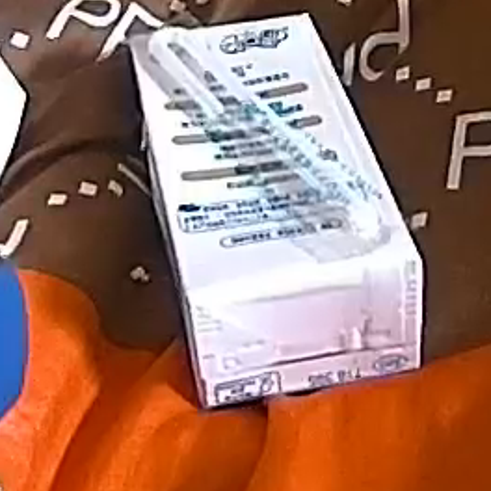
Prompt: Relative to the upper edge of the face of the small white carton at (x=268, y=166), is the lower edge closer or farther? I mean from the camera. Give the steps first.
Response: Normal (right, down, forward): [-0.07, -0.77, -0.63]
Result: closer

